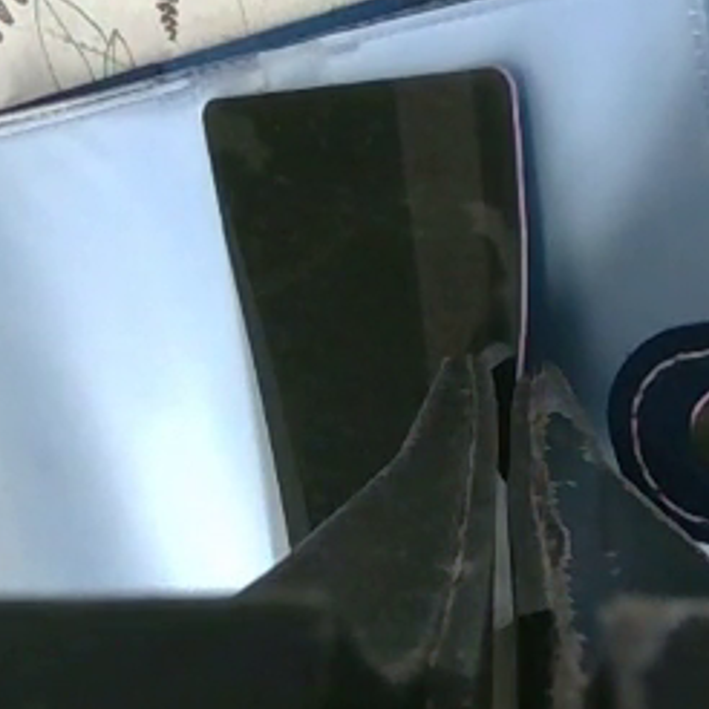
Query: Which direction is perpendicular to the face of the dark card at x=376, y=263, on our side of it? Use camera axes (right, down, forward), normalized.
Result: [-0.62, 0.27, -0.74]
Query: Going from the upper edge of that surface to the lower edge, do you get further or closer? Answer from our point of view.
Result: Further.
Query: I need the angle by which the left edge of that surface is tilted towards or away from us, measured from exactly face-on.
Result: Away by 39°.
